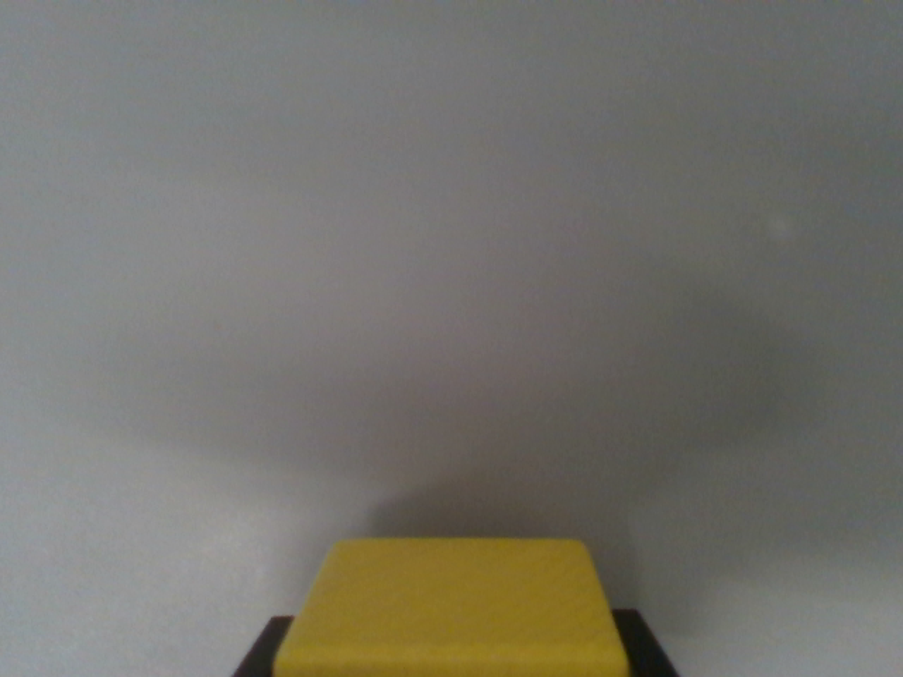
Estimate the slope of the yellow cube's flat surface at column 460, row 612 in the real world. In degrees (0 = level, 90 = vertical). 82 degrees.
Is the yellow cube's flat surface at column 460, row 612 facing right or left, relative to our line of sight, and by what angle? 0 degrees.
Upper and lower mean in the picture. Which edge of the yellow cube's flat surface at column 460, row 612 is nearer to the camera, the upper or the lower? Lower.
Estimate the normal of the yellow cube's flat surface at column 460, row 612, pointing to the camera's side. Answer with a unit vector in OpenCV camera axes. x=0.00, y=-0.97, z=-0.22
